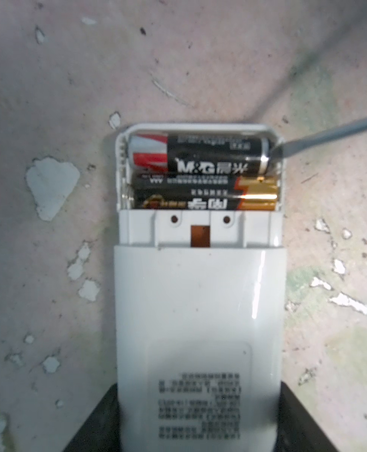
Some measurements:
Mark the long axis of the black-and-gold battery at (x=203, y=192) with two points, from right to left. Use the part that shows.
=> (x=278, y=195) and (x=129, y=190)
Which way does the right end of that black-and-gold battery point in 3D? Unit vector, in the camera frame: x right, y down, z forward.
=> [1.00, 0.02, -0.03]
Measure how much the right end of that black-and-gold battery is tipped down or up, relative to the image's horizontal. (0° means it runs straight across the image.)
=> down by 2°
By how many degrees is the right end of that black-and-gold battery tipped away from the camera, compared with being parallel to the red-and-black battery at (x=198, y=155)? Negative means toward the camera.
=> 1
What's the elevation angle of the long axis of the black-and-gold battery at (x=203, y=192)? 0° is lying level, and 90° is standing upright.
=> 1°
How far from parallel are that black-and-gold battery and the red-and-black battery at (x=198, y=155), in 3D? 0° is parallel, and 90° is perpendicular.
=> 2°
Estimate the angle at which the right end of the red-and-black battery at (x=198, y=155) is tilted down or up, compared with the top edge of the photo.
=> down by 4°
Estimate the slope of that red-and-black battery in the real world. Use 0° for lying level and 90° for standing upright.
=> 0°
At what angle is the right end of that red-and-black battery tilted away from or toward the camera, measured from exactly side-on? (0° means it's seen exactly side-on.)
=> 0°
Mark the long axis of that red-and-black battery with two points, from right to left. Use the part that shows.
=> (x=268, y=159) and (x=127, y=150)
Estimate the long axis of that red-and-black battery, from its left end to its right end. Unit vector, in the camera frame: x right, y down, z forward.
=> [1.00, 0.05, -0.04]
